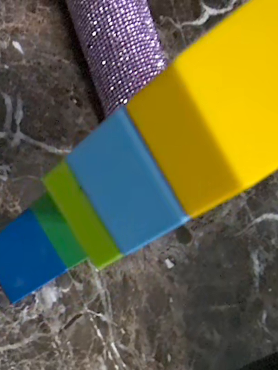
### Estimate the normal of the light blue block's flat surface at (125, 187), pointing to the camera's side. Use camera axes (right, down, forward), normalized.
x=-0.40, y=0.31, z=-0.86

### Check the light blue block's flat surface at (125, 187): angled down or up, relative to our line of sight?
down

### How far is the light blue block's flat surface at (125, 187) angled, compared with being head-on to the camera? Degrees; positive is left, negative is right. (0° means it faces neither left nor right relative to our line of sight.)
26

